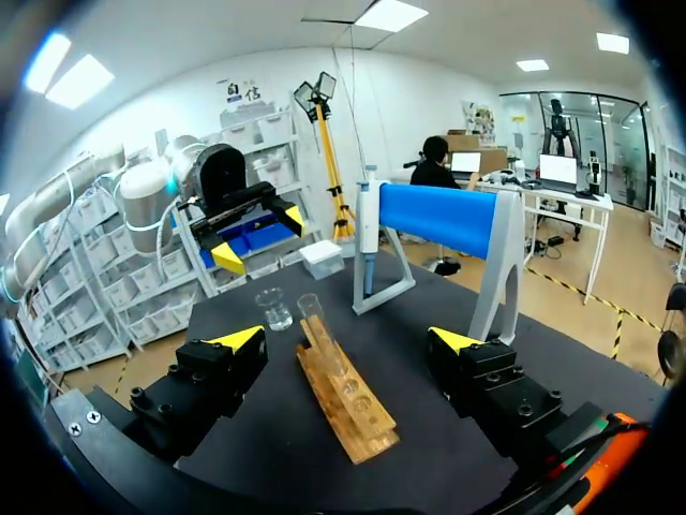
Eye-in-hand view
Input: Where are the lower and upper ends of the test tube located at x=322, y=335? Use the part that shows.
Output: x=340, y=376 and x=305, y=294
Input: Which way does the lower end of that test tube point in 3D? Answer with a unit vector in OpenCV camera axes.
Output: x=0.23, y=0.88, z=0.42
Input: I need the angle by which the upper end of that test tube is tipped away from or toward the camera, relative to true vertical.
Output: 0 deg
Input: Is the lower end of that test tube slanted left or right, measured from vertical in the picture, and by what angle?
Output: 23 deg right
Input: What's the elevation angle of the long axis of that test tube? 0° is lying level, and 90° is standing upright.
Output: 89 deg
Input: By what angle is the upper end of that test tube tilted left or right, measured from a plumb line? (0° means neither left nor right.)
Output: 1 deg left
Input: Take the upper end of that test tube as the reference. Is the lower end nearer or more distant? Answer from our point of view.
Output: more distant
